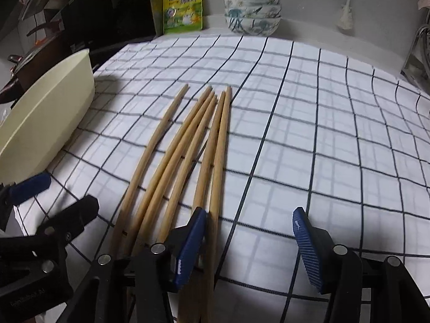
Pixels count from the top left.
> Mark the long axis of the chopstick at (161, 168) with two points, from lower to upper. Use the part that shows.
(124, 255) and (210, 86)
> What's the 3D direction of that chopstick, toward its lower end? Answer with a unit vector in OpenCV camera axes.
[-0.31, 0.79, -0.53]
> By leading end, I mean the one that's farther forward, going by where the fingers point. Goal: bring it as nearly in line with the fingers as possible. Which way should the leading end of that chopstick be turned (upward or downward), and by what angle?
Turn it downward by 41 degrees
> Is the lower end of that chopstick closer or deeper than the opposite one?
Closer
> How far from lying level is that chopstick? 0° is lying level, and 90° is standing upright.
0 degrees
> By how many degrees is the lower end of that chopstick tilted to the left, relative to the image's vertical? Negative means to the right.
27
